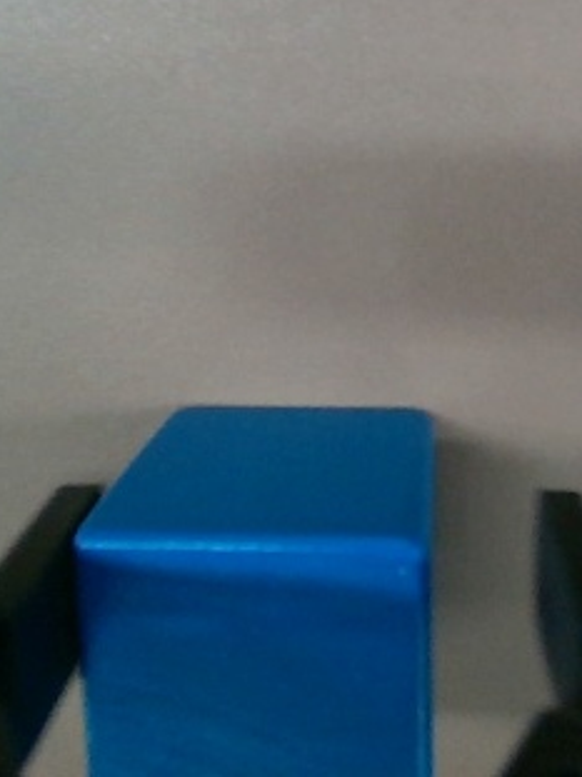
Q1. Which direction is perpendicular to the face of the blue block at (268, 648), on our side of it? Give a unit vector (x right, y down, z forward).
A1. x=-0.13, y=0.33, z=-0.93

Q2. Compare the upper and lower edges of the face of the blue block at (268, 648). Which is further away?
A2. Lower.

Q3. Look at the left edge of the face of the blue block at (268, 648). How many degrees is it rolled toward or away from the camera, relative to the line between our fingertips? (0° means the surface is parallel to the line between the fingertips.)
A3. Away by 2°.

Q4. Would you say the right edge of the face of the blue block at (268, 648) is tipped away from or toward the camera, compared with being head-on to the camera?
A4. Toward.

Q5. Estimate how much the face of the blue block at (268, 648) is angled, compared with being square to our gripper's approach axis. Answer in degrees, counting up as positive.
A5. -1

